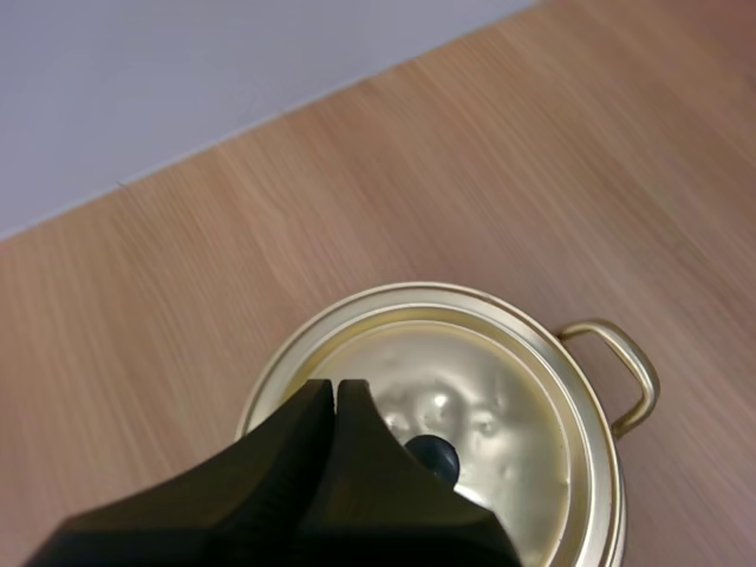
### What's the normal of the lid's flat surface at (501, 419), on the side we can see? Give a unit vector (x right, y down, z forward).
x=-0.06, y=-0.37, z=-0.93

